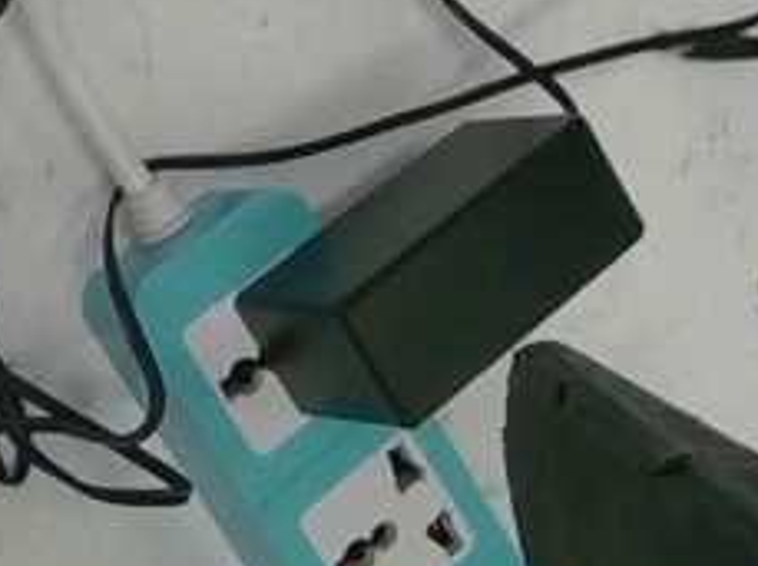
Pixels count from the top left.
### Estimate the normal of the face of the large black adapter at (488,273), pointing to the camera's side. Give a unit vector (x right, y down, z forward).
[0.50, 0.01, -0.87]

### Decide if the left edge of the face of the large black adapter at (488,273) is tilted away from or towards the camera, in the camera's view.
Towards.

